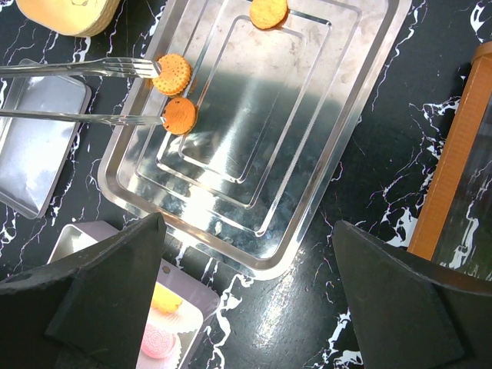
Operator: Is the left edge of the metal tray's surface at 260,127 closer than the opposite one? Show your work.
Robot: Normal (right, down, forward): [-0.24, -0.04, -0.97]
Result: no
